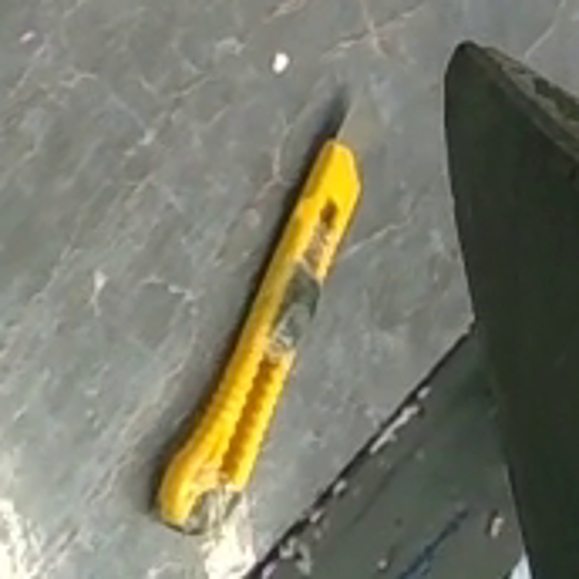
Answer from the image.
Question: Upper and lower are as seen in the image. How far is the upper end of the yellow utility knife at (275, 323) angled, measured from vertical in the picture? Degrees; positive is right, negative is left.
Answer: 23

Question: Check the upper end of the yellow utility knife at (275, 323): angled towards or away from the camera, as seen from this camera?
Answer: away from the camera

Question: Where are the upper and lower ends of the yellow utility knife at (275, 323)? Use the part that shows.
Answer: (358, 125) and (186, 533)

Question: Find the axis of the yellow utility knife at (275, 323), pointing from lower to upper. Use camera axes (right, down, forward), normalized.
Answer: x=0.39, y=-0.88, z=0.29

